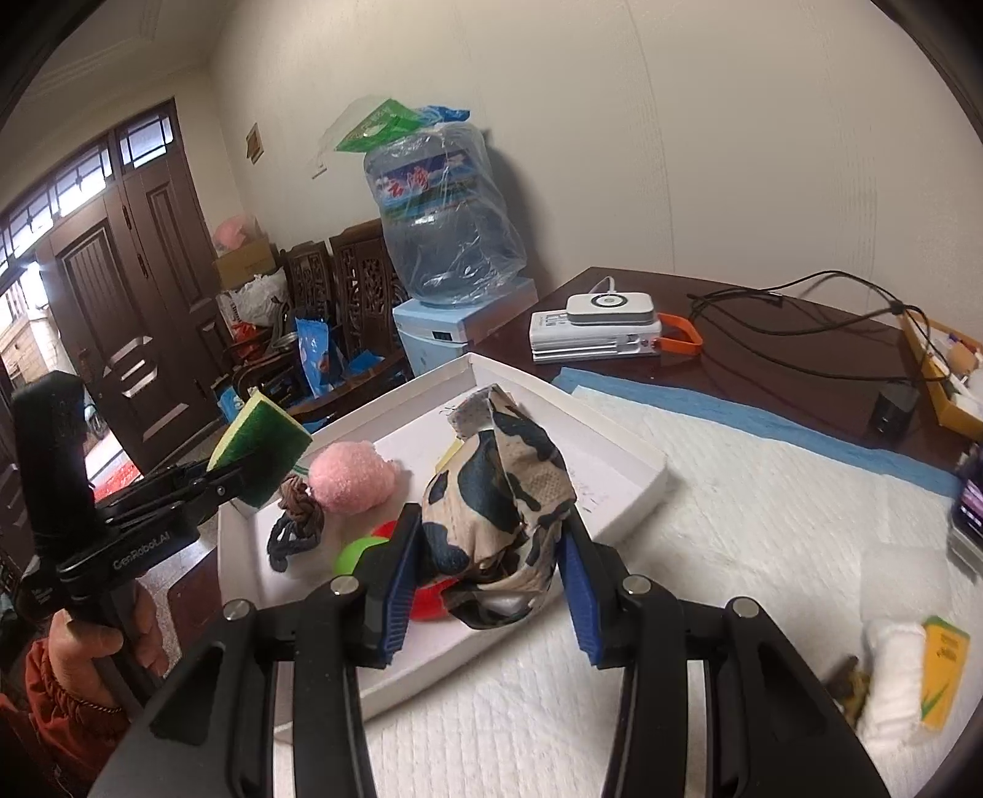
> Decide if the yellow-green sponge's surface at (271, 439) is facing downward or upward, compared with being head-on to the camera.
downward
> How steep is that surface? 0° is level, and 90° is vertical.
88°
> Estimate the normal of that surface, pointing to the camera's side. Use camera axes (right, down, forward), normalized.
[0.56, 0.33, -0.76]
